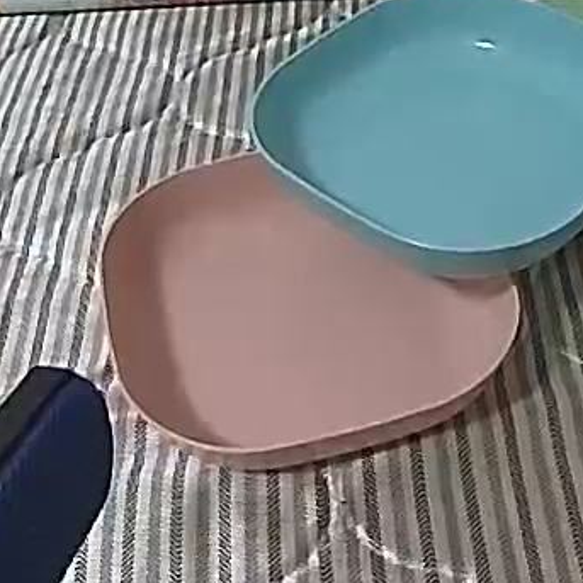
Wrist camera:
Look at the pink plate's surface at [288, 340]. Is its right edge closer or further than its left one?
Closer
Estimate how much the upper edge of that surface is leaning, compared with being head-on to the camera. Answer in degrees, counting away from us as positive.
38
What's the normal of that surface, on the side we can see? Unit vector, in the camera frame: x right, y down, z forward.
x=-0.15, y=-0.65, z=-0.74
